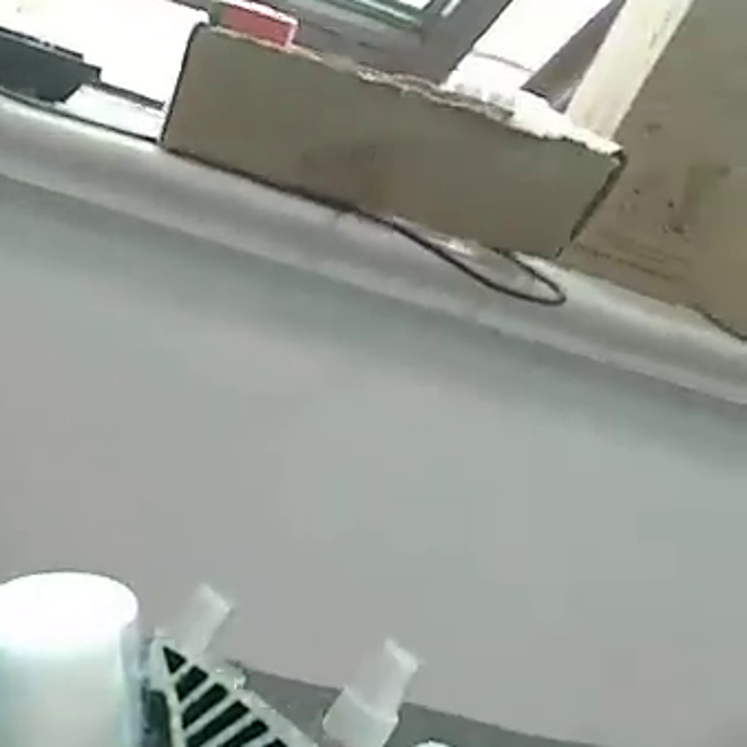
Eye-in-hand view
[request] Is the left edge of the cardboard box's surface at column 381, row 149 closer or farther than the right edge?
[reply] Closer
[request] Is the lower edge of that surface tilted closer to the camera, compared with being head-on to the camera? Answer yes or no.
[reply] No
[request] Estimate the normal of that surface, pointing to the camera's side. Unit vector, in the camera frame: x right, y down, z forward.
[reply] [0.20, 0.44, -0.88]
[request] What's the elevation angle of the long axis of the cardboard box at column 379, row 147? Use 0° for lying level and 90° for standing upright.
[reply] 2°
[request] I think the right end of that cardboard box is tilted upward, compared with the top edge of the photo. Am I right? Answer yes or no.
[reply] No
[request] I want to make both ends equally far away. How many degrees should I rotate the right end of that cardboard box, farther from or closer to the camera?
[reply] Turn it 17° closer to the camera
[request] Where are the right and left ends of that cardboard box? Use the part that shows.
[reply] column 598, row 210 and column 175, row 89
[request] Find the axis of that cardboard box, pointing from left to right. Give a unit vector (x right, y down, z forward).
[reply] [0.90, 0.27, 0.34]
